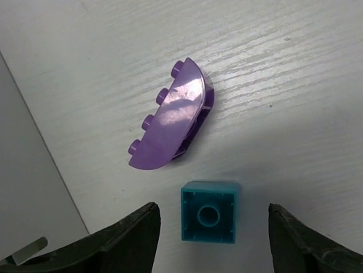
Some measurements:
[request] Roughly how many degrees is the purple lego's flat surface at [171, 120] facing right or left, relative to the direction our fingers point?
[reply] Left by 7 degrees
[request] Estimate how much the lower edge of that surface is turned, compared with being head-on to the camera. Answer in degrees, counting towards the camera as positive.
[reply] -2
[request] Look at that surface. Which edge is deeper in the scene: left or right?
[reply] Left
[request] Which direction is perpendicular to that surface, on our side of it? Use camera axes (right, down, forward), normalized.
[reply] [-0.24, 0.08, -0.97]
